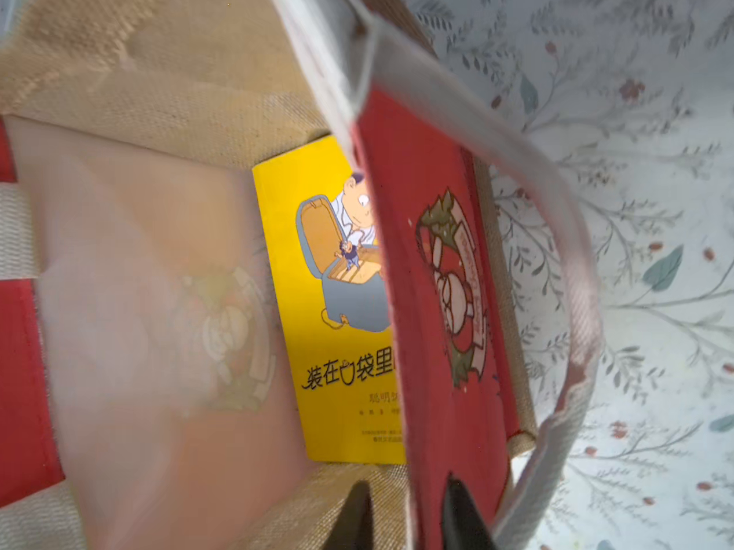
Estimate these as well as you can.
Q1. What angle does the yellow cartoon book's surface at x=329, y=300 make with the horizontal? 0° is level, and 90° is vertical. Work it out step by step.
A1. Normal (right, down, forward): (-0.45, 0.09, -0.89)
Up: (-0.45, 0.01, -0.89)
Result: 5°

